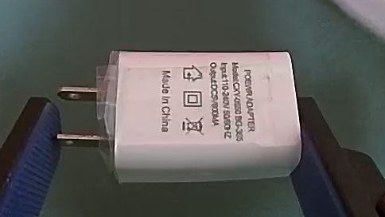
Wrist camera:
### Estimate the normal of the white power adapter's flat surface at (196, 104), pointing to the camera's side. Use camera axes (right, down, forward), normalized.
x=0.08, y=-0.37, z=-0.92

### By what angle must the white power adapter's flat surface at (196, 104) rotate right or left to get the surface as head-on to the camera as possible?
Turn it 6 deg left

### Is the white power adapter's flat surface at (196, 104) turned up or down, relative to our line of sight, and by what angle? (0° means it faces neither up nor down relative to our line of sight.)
22 deg up

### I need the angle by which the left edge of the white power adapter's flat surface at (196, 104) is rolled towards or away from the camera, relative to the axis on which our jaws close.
2 deg towards

